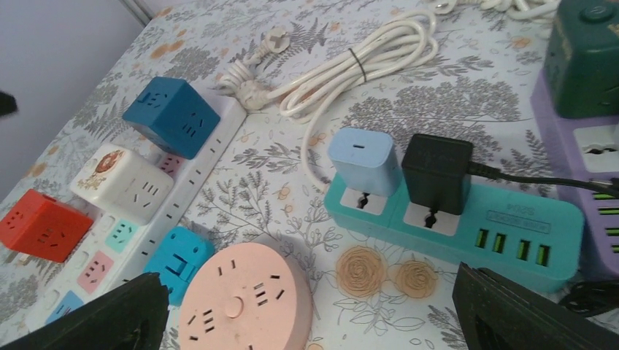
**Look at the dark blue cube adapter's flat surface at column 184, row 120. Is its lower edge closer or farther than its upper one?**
Farther

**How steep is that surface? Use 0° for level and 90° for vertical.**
89 deg

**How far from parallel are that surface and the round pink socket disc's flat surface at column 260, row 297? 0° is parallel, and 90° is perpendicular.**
89 deg

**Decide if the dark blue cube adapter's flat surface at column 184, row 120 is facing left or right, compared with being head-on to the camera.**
Right

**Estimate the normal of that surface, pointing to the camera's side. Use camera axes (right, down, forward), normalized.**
[0.80, 0.24, -0.55]

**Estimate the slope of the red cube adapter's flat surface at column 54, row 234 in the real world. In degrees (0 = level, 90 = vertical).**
89 deg

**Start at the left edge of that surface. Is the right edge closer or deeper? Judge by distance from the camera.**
Deeper

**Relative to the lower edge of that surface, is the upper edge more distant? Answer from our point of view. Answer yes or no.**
No

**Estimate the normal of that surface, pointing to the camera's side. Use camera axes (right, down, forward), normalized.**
[0.82, 0.20, -0.54]

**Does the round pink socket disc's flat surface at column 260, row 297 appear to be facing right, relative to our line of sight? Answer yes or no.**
No

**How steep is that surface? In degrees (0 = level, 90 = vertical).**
0 deg

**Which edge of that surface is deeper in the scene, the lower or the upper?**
The upper edge

